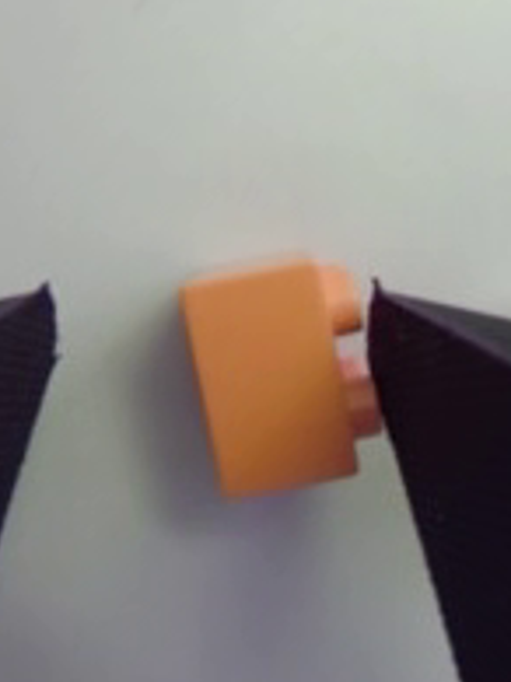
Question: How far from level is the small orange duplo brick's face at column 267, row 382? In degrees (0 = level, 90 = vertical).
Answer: 0 degrees

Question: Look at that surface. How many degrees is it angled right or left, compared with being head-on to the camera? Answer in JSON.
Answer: {"direction": "none", "degrees": 0}

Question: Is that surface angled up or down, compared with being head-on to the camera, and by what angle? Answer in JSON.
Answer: {"direction": "down", "degrees": 13}

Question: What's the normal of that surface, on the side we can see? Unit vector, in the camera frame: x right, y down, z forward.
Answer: x=-0.02, y=0.17, z=-0.98

